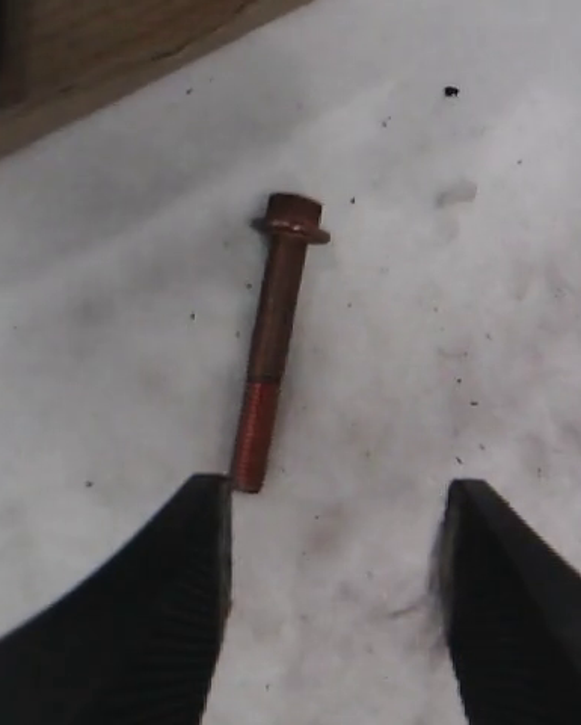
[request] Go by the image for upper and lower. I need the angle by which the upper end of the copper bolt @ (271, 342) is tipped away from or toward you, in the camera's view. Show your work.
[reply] Ends: upper (299, 196); lower (243, 491)
Axis, lower to upper (right, down, forward): [0.18, -0.98, 0.07]
Result: Away by 5 deg.
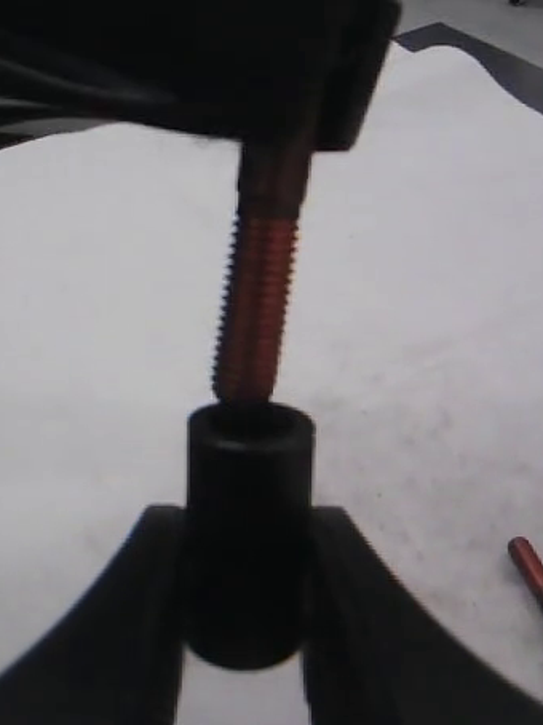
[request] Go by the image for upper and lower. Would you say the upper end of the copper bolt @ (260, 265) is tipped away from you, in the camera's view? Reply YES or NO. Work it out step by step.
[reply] Ends: upper (278, 119); lower (244, 404)
Axis, lower to upper (right, down, forward): [0.12, -0.95, -0.29]
Result: NO
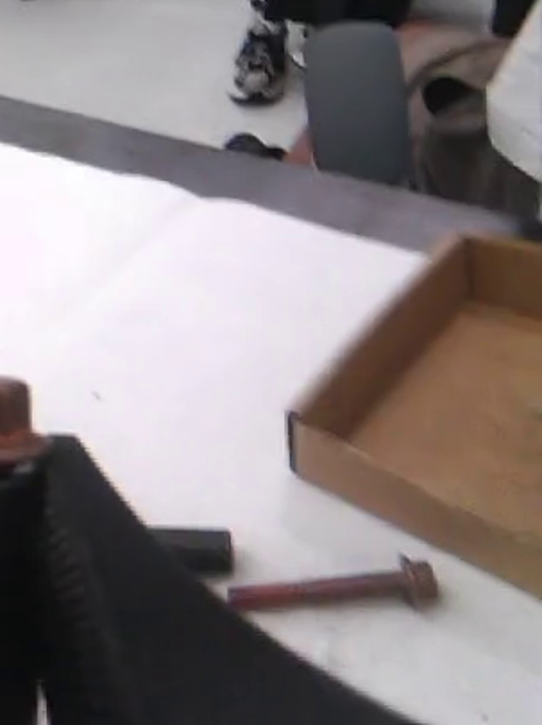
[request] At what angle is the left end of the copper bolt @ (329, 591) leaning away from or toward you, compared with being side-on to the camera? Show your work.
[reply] Ends: left (228, 601); right (436, 579)
Axis, right to left (right, down, forward): [-0.98, 0.19, -0.07]
Result: Toward by 4 deg.
